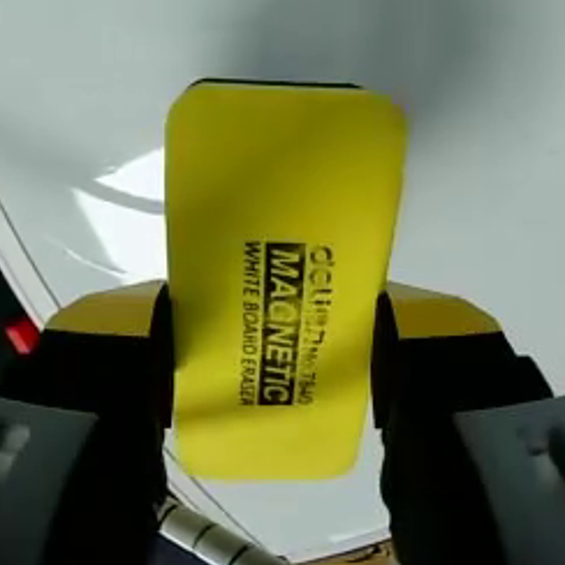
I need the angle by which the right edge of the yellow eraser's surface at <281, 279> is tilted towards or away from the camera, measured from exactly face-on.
away by 2 degrees
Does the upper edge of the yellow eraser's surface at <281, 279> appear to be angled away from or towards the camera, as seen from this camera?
towards
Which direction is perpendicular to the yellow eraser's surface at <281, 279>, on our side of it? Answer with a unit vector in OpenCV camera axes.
(0.03, 0.42, -0.91)
